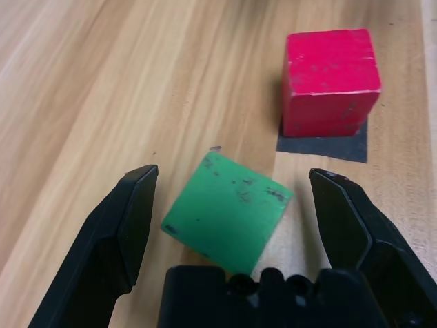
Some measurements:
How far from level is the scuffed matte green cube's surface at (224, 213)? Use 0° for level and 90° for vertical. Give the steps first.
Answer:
Normal (right, down, forward): x=-0.11, y=-0.37, z=-0.92
Up: x=-0.13, y=-0.41, z=-0.90
Result: 3 degrees
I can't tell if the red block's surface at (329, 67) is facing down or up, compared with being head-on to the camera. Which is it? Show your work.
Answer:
Normal (right, down, forward): x=-0.17, y=-0.36, z=-0.92
Result: Up
